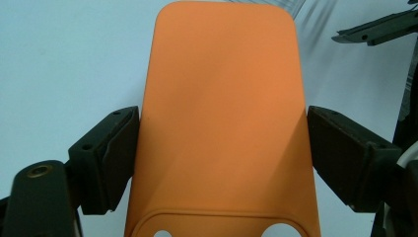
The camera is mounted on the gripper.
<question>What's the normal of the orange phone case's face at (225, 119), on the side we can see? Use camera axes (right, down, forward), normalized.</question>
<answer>(0.02, -0.33, -0.95)</answer>
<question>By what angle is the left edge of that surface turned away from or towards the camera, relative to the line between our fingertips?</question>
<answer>1° towards the camera</answer>
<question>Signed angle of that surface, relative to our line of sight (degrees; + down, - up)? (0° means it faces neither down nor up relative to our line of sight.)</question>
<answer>-19</answer>
